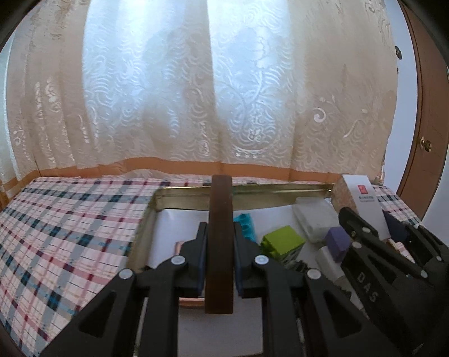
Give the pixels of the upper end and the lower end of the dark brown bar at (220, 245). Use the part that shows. (220, 175) and (220, 313)
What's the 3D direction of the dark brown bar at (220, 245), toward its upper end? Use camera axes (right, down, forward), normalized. (-0.01, -0.79, 0.61)
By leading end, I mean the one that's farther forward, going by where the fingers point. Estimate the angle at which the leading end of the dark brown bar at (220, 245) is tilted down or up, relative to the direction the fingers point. 39 deg up
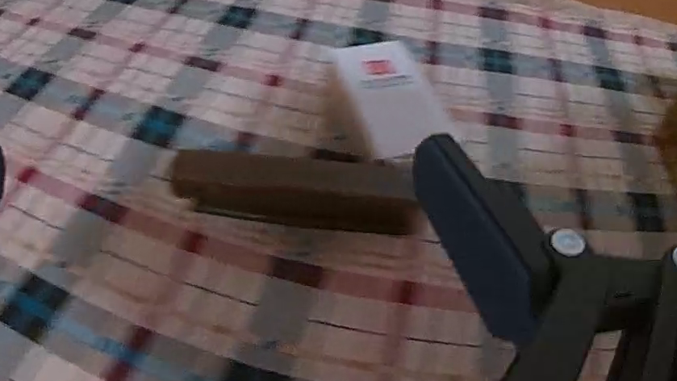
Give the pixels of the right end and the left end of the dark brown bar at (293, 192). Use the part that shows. (417, 202) and (170, 174)
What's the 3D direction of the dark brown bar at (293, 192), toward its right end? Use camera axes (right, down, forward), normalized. (0.99, 0.11, 0.04)
